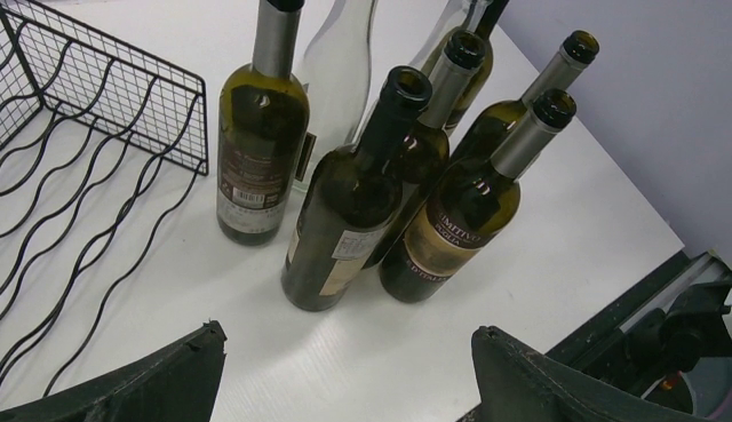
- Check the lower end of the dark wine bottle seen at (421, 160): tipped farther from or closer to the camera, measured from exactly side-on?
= farther
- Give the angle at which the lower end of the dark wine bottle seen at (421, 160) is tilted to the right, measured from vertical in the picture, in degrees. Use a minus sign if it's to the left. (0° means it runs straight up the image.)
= -19
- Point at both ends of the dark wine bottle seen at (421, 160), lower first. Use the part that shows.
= (381, 272) and (467, 31)
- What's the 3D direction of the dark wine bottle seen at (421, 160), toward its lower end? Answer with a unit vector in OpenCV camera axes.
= [-0.17, 0.66, 0.73]
